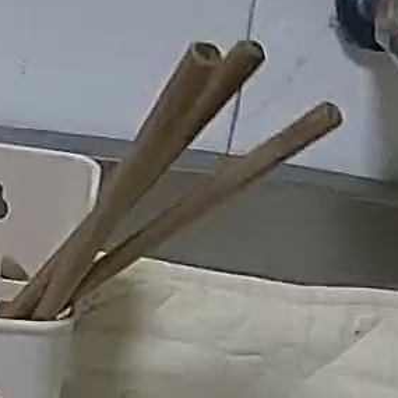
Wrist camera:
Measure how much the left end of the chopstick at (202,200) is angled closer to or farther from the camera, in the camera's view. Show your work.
Ends: left (66,294); right (336,106)
Axis, right to left (right, down, forward): (-0.68, 0.47, 0.57)
Result: farther by 36 degrees

